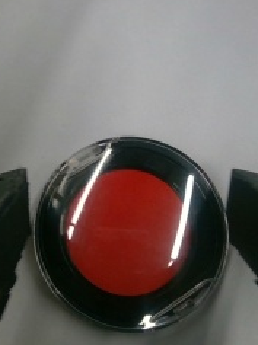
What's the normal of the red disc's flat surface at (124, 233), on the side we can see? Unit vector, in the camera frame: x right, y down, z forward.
(0.07, -0.29, -0.95)

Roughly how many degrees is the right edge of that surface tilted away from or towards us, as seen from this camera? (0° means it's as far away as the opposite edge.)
Away from us by 3°

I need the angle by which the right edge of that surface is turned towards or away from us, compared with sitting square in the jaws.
Towards us by 1°

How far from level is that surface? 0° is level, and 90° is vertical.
0°

